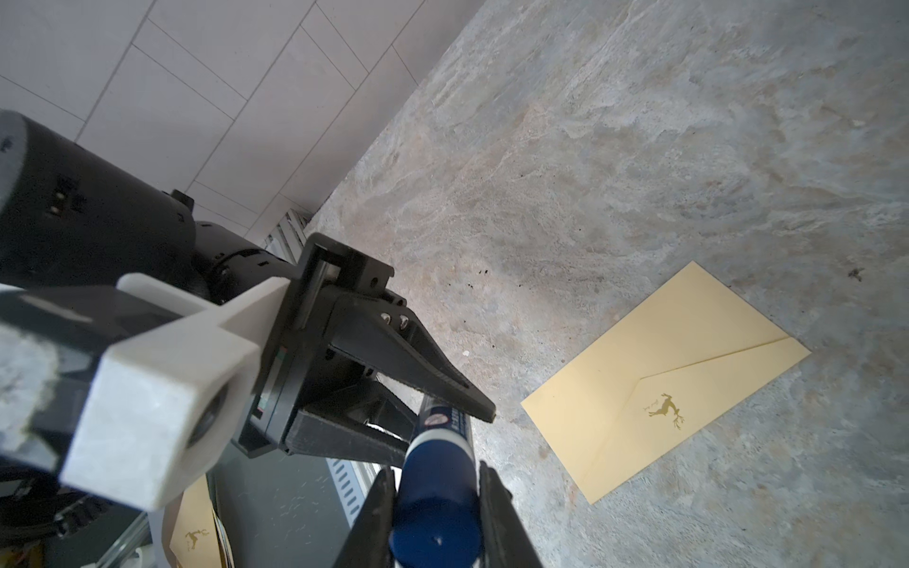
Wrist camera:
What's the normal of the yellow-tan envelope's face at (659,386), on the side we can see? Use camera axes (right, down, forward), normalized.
x=-0.45, y=-0.29, z=-0.85

